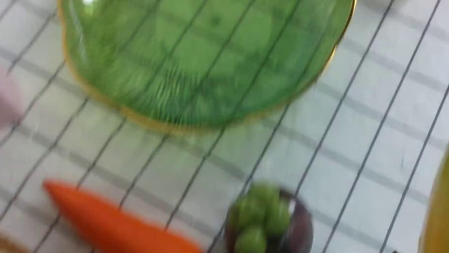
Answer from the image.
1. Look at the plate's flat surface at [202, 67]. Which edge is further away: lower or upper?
Upper.
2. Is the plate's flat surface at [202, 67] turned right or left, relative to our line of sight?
Left.
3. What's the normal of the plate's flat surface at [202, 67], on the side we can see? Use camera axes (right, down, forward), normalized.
x=-0.15, y=-0.47, z=-0.87
